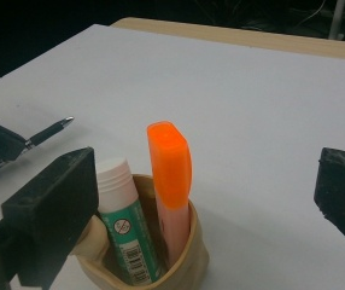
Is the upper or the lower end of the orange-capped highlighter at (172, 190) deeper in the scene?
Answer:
lower
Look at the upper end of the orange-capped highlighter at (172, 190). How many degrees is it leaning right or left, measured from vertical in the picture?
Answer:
4 degrees left
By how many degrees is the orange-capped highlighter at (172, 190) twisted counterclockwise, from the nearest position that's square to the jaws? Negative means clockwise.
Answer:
3
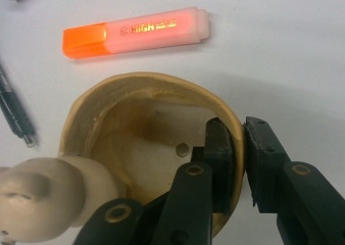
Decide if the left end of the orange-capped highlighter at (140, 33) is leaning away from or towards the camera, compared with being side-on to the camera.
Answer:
away
